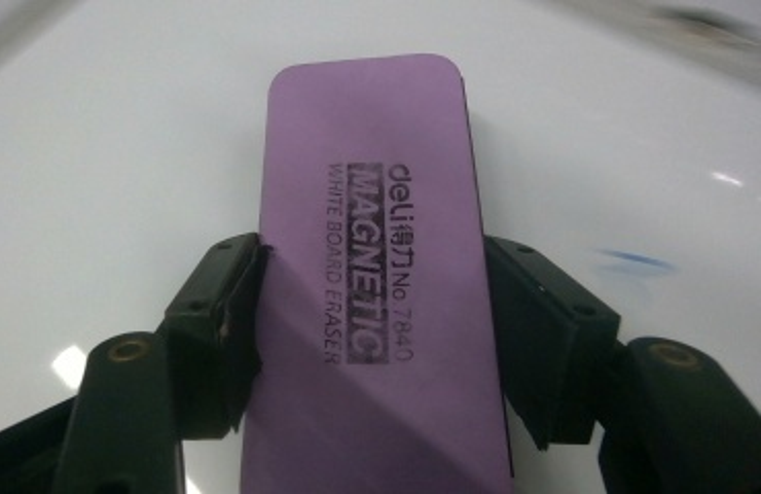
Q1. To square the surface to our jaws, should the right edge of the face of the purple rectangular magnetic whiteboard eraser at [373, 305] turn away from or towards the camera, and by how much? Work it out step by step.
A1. Normal (right, down, forward): (0.00, -0.33, -0.94)
Line between the fingertips: (0.99, 0.01, 0.13)
Result: Turn it 7° away from the camera.

